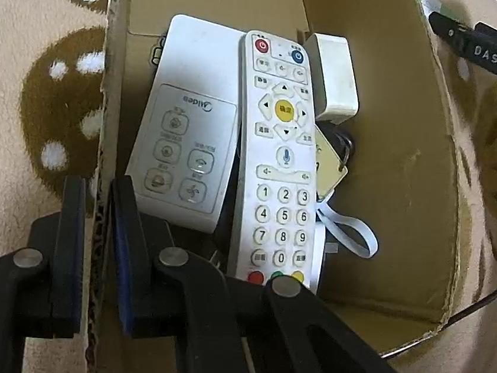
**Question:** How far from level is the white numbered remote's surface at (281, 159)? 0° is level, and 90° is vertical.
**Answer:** 13°.

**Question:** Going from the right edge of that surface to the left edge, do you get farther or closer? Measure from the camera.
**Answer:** Closer.

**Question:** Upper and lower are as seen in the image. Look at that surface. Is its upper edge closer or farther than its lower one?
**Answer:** Farther.

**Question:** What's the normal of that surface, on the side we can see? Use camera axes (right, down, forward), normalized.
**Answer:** (0.49, -0.14, -0.86)

